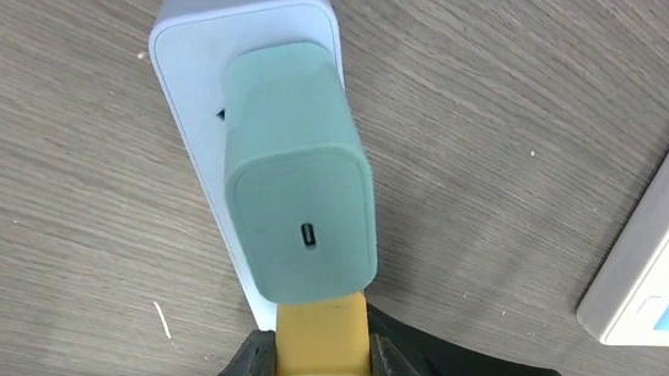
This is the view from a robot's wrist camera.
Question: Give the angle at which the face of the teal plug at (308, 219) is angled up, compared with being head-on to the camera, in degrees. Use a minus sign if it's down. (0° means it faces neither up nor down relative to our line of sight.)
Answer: -29

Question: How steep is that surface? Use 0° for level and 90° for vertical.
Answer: 8 deg

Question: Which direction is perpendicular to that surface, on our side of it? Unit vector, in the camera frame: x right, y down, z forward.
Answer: x=0.10, y=0.43, z=-0.90

